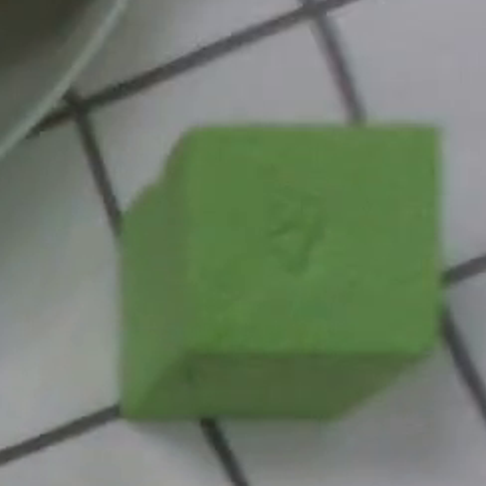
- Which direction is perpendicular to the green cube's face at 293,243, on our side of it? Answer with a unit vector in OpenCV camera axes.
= [0.30, -0.30, -0.91]
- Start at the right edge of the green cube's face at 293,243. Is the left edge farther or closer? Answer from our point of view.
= closer
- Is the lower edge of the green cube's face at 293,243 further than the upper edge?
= no
